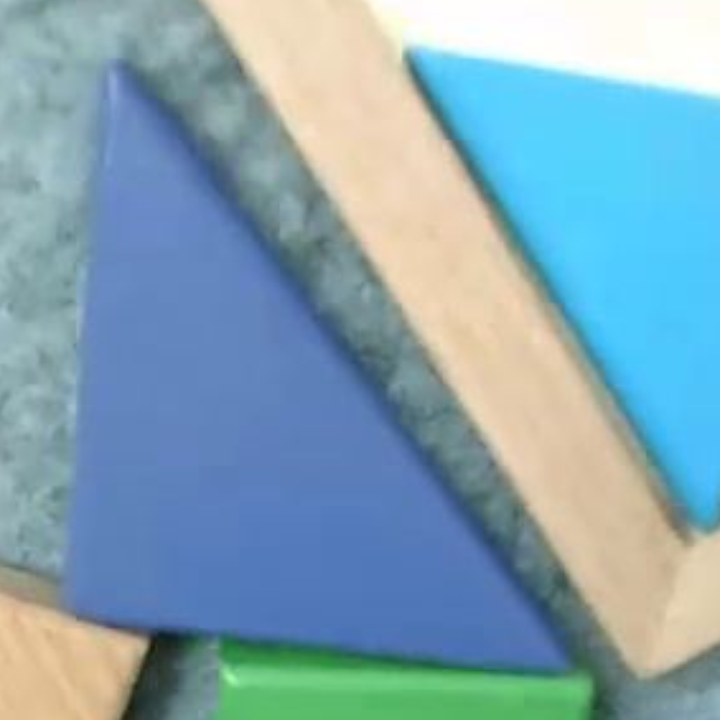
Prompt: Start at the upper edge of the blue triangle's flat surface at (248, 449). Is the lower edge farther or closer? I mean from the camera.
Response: Farther.

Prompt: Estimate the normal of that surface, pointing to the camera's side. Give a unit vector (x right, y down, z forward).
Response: x=0.05, y=0.16, z=-0.99

